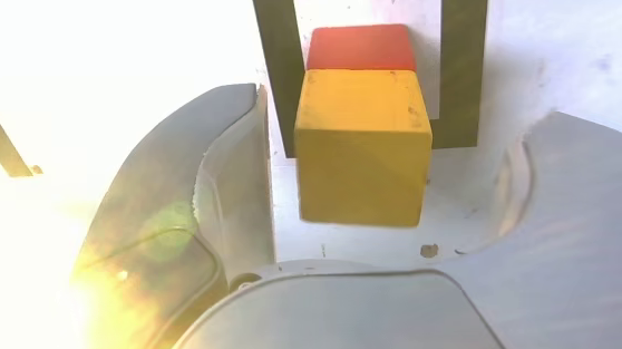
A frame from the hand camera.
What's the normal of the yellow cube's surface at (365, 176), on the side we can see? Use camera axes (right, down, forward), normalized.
x=-0.06, y=0.62, z=-0.78
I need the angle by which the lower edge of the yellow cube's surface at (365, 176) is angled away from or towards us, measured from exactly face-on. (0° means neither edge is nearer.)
Away by 38°
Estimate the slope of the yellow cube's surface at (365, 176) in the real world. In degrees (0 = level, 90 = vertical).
2°
